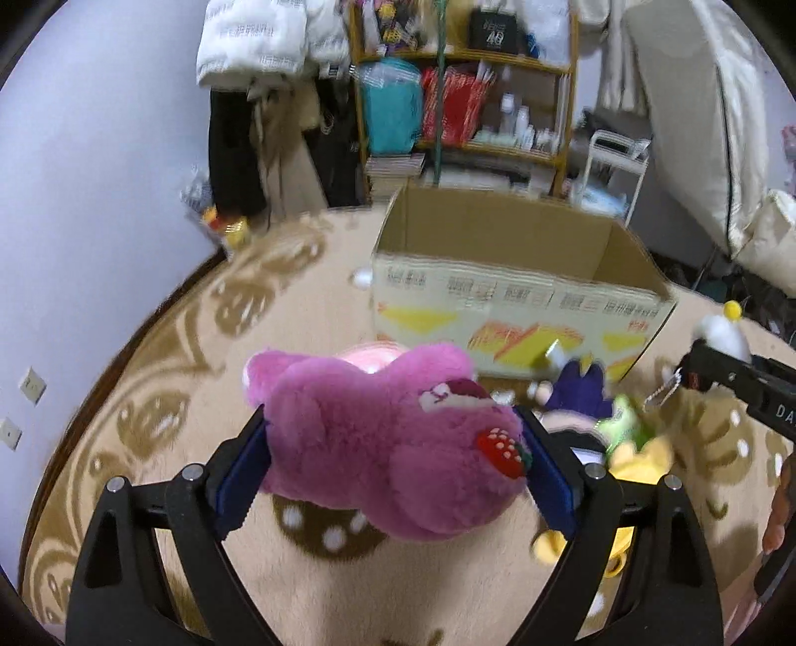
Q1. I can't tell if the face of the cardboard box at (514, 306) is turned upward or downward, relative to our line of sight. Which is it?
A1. Downward.

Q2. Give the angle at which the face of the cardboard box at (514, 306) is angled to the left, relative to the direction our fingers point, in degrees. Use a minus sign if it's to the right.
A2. 11

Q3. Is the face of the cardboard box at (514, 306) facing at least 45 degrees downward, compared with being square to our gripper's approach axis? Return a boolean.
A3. False

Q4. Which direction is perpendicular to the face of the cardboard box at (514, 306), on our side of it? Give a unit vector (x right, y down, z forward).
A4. (-0.15, 0.73, -0.67)

